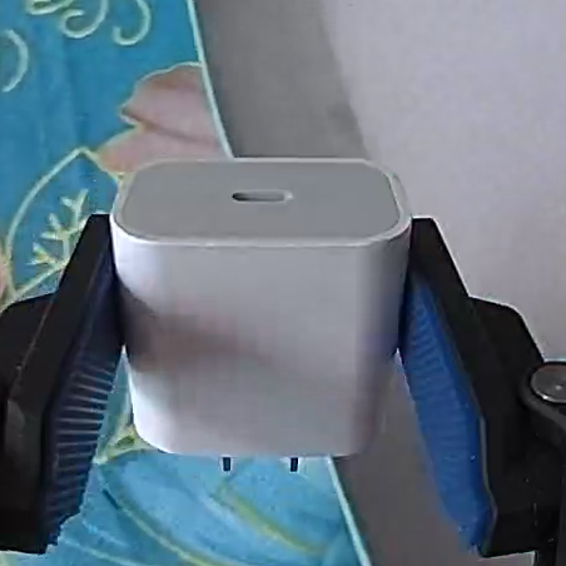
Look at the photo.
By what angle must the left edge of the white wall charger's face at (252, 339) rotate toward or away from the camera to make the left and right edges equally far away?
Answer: turn it toward the camera by 3 degrees
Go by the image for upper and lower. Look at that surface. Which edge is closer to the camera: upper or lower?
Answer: the upper edge
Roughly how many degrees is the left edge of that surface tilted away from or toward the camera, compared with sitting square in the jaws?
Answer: away from the camera by 3 degrees
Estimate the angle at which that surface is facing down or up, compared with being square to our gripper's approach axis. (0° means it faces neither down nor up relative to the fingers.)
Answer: down by 2 degrees
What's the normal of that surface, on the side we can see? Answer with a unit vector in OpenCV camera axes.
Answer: [-0.01, 0.58, -0.81]
